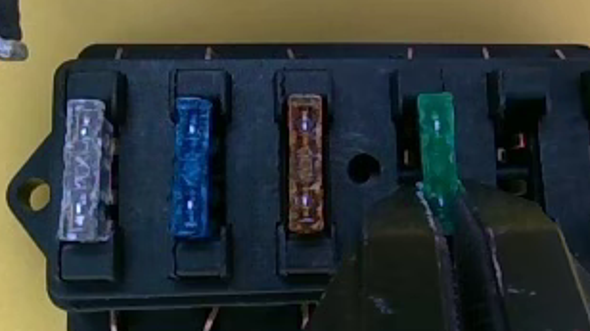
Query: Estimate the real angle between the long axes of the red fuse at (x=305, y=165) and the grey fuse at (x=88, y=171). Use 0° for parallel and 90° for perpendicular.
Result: 3°.
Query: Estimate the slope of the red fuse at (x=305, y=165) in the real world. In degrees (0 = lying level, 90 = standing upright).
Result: 3°.
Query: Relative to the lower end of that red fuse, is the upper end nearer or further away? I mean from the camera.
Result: Further away.
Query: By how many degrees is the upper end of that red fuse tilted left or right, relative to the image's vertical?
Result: 0°.
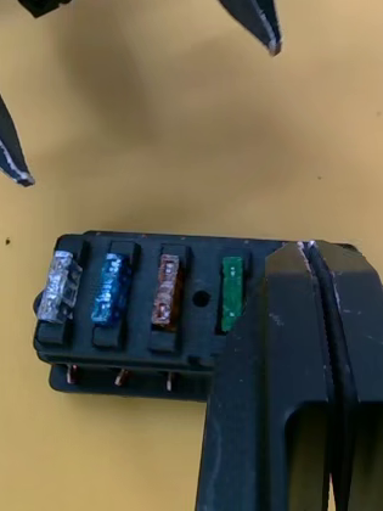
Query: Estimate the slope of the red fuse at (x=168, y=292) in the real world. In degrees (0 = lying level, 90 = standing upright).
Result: 7°.
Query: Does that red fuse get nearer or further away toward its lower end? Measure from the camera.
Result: Nearer.
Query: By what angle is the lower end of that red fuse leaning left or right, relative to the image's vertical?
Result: 6° left.
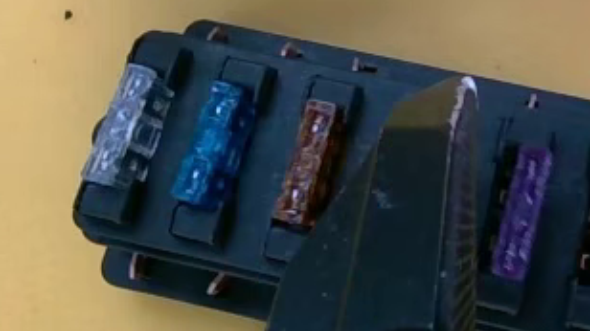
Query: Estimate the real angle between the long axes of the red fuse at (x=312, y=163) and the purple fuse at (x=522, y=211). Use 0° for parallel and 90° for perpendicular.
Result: 5°.
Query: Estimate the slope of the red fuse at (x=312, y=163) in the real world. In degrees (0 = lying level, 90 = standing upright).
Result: 4°.
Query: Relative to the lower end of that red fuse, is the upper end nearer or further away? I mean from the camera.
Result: Further away.
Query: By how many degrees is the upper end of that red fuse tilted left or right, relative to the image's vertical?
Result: 14° right.
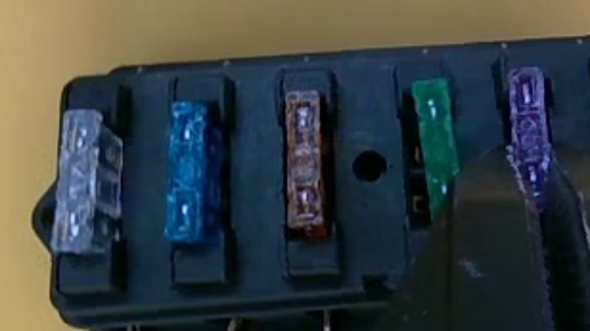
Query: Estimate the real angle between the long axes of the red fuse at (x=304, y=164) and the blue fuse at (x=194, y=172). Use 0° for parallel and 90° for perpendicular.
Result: 4°.
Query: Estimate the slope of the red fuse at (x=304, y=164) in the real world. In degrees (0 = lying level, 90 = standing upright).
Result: 5°.
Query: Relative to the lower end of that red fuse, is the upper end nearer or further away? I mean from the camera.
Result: Further away.
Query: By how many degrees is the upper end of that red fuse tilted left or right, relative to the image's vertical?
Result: 2° left.
